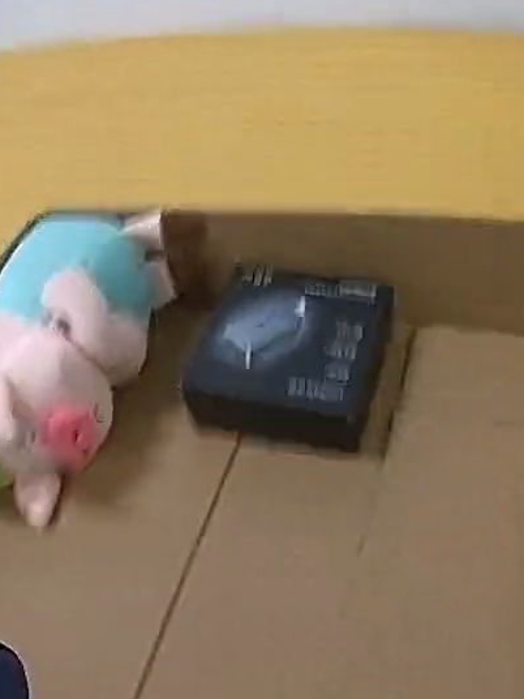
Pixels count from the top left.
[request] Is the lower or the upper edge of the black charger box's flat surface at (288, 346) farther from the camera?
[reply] the upper edge
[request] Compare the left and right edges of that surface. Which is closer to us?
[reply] the right edge
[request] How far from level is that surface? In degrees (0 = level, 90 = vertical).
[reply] 3°
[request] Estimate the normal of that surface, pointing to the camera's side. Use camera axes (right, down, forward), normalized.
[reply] (-0.19, -0.62, -0.76)
